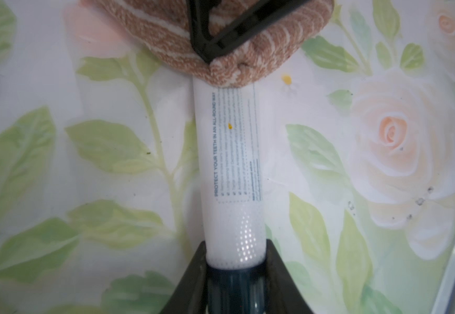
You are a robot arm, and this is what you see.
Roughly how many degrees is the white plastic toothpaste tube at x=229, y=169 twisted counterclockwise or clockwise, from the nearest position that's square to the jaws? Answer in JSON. {"direction": "CCW", "degrees": 6}
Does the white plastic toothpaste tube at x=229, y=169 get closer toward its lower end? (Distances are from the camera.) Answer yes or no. Yes
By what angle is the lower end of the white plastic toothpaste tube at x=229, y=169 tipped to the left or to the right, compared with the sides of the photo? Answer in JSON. {"direction": "right", "degrees": 4}
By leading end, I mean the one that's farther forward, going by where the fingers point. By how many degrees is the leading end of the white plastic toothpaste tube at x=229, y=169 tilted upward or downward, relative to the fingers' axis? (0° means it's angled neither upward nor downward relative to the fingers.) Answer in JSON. {"direction": "up", "degrees": 46}
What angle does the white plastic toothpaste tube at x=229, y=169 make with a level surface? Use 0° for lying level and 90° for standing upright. 6 degrees
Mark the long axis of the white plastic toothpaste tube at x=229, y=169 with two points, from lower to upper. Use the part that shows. x=235, y=270 and x=223, y=76
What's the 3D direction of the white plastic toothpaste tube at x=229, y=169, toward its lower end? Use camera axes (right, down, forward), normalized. (0.06, 0.96, -0.28)
